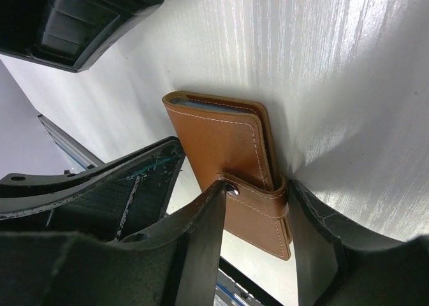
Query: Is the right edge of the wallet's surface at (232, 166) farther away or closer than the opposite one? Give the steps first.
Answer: Normal (right, down, forward): x=-0.65, y=0.55, z=-0.52
Result: Closer
